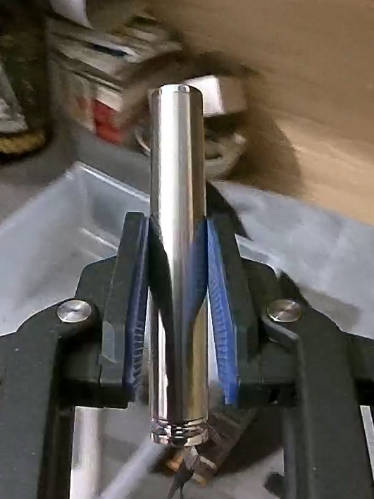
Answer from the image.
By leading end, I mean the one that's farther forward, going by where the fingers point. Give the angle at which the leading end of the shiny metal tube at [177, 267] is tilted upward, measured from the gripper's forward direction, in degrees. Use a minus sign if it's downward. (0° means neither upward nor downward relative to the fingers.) 54
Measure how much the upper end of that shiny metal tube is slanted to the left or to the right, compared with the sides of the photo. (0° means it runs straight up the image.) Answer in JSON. {"direction": "left", "degrees": 1}
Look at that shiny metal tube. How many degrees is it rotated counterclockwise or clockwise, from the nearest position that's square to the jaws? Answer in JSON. {"direction": "CCW", "degrees": 1}
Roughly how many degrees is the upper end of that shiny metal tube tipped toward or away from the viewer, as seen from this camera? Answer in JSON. {"direction": "away", "degrees": 3}
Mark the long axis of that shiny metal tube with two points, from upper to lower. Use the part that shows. [175, 84] and [179, 446]
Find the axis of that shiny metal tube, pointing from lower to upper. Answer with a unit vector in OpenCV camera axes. (-0.02, -1.00, 0.09)
